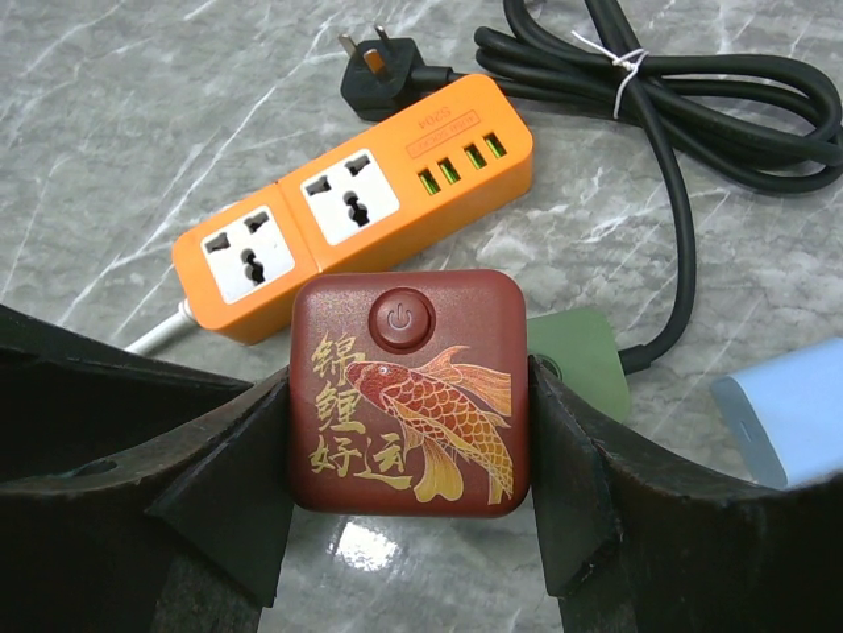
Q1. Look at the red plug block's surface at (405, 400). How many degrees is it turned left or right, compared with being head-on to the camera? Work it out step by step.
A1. Normal (right, down, forward): x=-0.12, y=-0.24, z=-0.96
Result: left by 9°

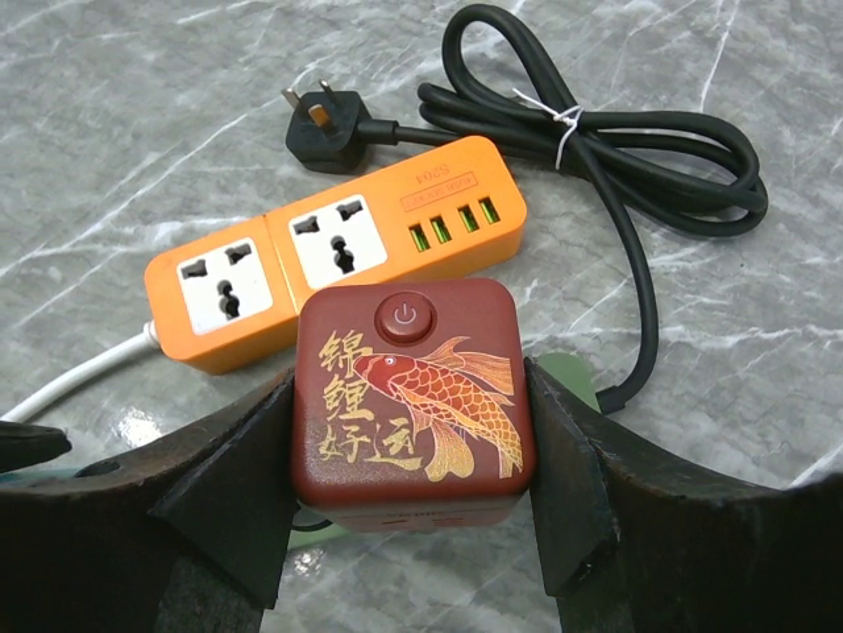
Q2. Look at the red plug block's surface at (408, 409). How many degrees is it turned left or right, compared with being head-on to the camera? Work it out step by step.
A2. Normal (right, down, forward): x=-0.08, y=-0.35, z=-0.93
Result: left by 6°

